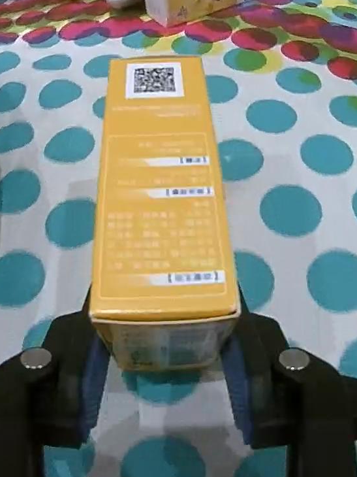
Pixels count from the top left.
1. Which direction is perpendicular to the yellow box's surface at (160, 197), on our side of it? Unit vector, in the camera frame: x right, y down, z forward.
x=0.01, y=-0.47, z=-0.88
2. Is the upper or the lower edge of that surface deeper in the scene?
The upper edge.
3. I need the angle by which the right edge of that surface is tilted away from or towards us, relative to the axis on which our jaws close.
2° towards us.
